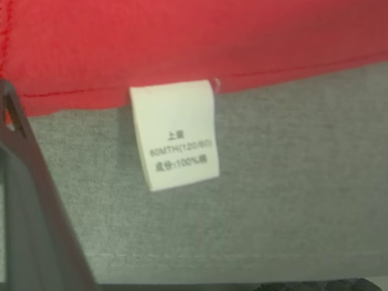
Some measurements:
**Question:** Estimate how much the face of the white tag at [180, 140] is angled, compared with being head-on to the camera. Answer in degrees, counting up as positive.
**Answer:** 2

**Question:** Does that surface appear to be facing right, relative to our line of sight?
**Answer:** Yes

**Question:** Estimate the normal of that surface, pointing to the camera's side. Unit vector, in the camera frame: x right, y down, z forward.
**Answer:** x=0.60, y=-0.01, z=-0.80

